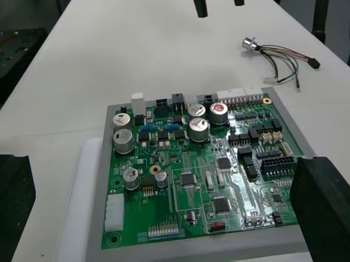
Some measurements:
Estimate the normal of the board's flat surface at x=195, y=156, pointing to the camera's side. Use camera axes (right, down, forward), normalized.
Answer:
[-0.07, -0.69, -0.73]
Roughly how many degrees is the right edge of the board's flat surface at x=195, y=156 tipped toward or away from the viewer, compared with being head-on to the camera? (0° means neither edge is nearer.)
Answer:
2 deg toward
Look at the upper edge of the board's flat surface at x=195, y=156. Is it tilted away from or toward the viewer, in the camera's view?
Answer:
away
